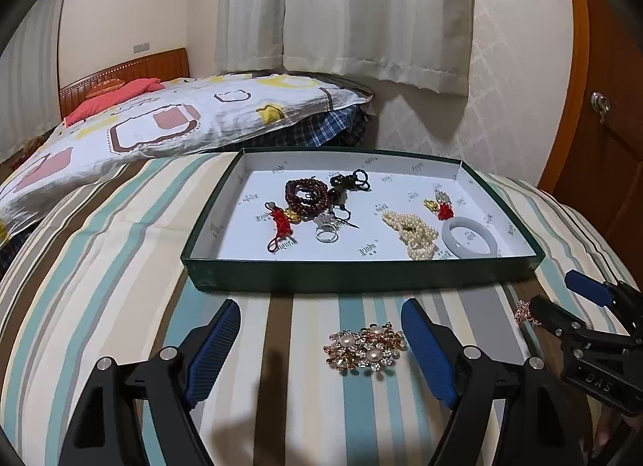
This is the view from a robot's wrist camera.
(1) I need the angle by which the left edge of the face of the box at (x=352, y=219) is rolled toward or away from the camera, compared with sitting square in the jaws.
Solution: 2° toward
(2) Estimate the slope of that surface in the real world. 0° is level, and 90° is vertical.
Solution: 1°
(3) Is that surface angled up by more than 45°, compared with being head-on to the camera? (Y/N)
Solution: Y
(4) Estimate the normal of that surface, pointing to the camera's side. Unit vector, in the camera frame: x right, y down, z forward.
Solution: (0.05, -0.76, -0.64)
